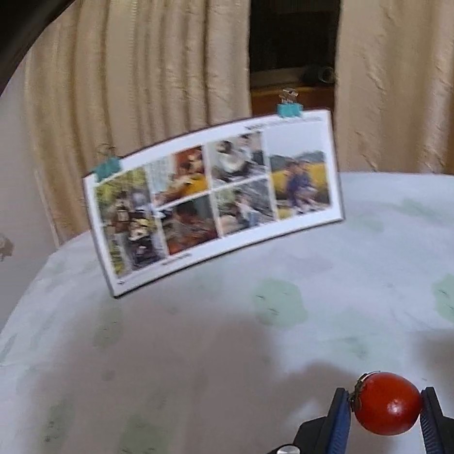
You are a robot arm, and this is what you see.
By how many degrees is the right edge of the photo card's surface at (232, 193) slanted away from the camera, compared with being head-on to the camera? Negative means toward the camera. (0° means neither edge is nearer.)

4

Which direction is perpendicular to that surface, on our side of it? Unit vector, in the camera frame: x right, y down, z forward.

[0.05, 0.09, -0.99]

